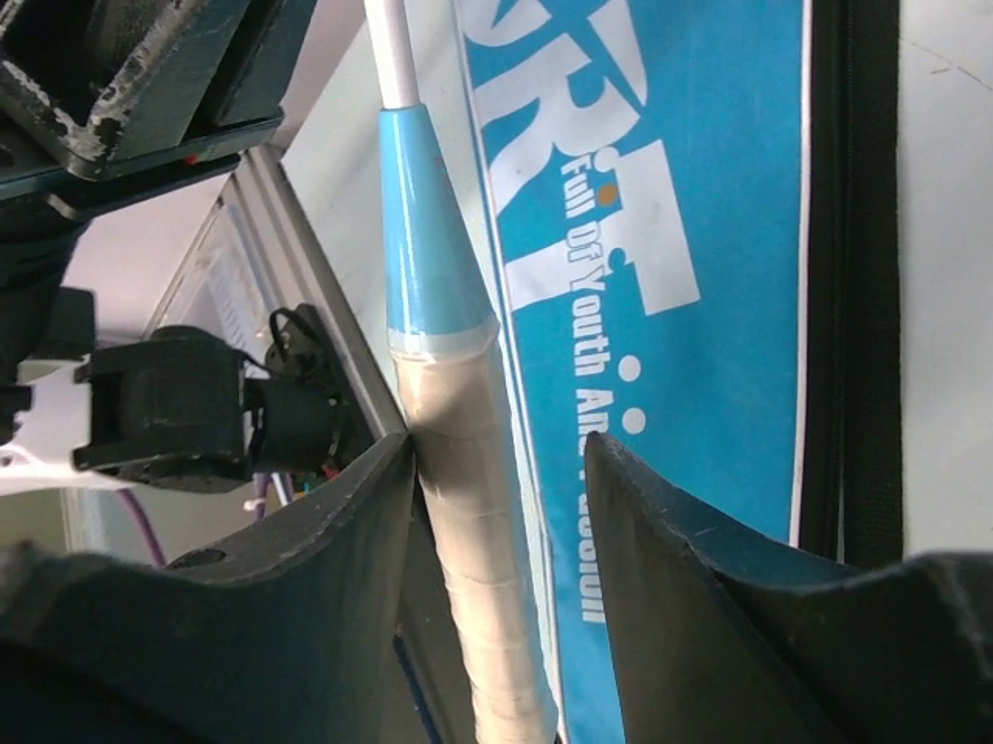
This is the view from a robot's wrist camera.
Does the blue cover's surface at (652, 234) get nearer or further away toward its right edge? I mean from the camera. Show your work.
Normal (right, down, forward): [-0.64, -0.12, -0.76]
Result: Nearer
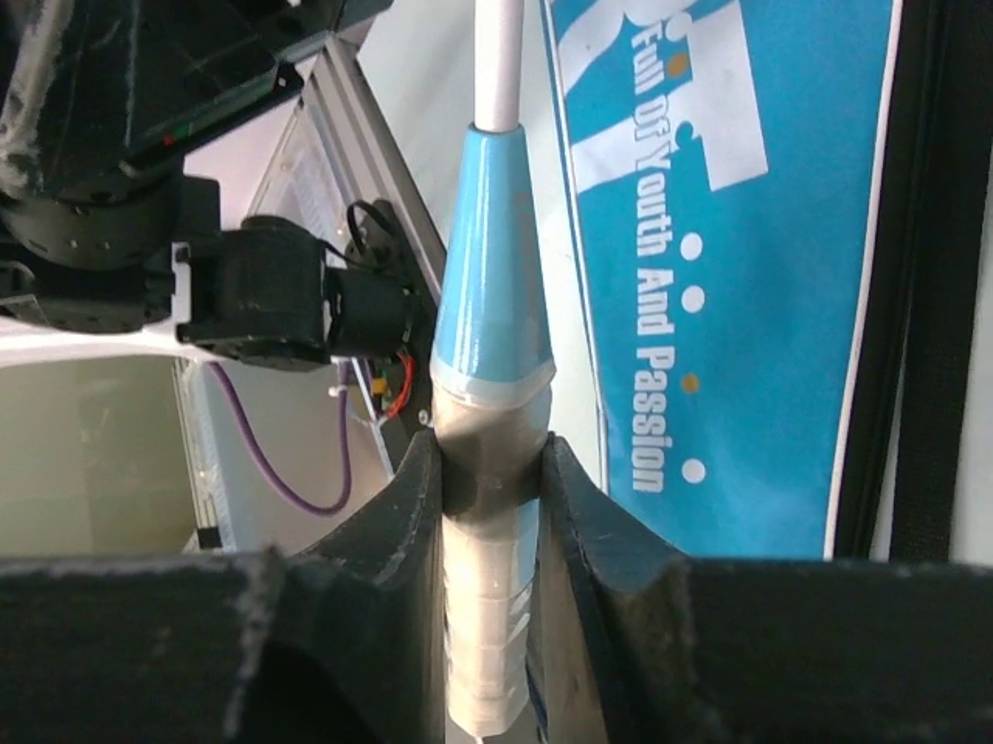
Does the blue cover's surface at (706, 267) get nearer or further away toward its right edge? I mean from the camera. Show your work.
Normal (right, down, forward): [-0.73, -0.05, -0.68]
Result: Nearer
